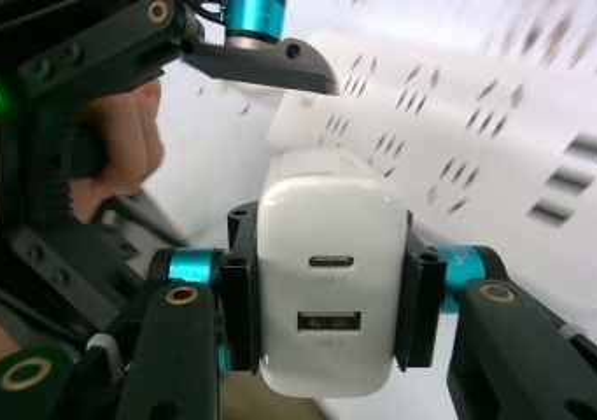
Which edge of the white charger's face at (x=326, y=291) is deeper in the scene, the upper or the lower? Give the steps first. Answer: Normal (right, down, forward): x=0.01, y=0.22, z=-0.98
Result: the lower edge
